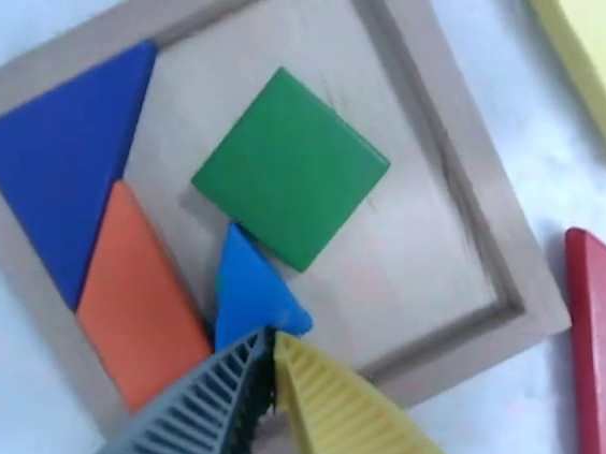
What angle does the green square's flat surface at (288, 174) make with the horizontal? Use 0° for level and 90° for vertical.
5 deg
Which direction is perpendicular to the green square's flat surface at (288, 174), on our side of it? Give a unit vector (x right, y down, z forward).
x=0.04, y=0.04, z=-1.00
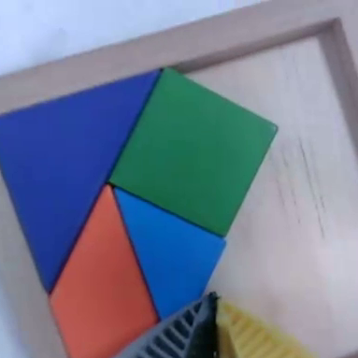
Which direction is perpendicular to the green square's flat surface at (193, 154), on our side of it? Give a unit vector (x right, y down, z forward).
x=-0.02, y=-0.07, z=-1.00
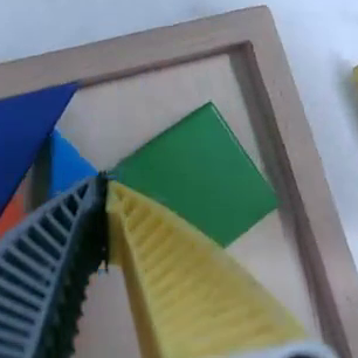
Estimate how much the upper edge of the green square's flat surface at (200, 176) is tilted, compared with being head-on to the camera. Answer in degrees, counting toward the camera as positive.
-3
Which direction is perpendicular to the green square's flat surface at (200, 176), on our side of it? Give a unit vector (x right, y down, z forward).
x=0.24, y=-0.04, z=-0.97
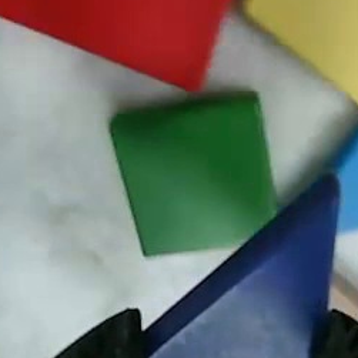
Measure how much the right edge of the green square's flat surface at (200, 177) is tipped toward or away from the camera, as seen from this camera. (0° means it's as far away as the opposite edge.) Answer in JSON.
{"direction": "toward", "degrees": 5}
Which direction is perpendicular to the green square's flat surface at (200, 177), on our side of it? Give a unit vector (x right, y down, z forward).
x=-0.11, y=0.37, z=-0.92
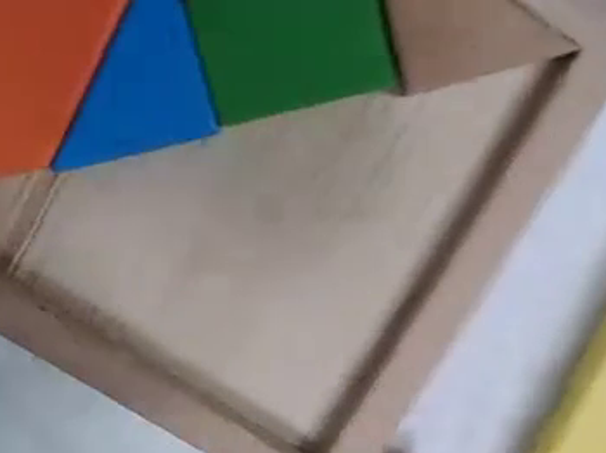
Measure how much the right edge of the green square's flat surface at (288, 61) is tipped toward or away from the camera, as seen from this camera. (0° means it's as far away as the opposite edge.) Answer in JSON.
{"direction": "toward", "degrees": 2}
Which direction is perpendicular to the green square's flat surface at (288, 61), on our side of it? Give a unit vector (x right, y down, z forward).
x=-0.02, y=0.01, z=-1.00
